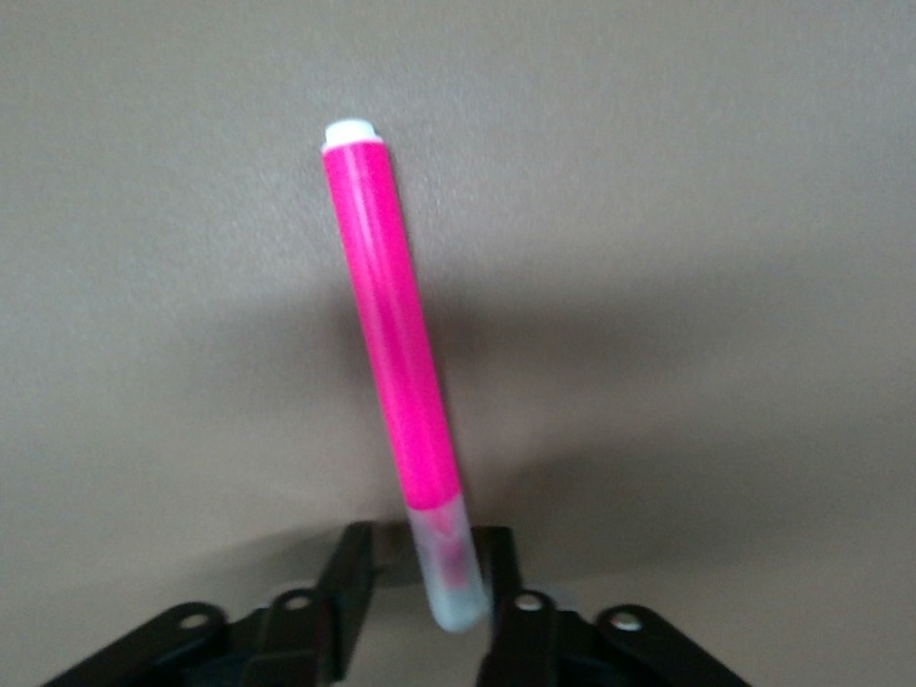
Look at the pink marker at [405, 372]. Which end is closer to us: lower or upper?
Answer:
Upper
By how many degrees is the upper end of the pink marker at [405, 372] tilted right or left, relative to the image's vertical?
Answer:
Left by 13°
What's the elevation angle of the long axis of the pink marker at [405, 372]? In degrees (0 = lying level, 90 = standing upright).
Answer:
1°
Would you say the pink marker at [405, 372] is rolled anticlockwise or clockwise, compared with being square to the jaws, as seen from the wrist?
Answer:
Anticlockwise
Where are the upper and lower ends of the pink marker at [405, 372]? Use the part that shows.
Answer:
[349, 119] and [463, 629]
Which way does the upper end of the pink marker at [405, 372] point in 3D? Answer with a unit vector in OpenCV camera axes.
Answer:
(-0.20, -0.97, -0.15)
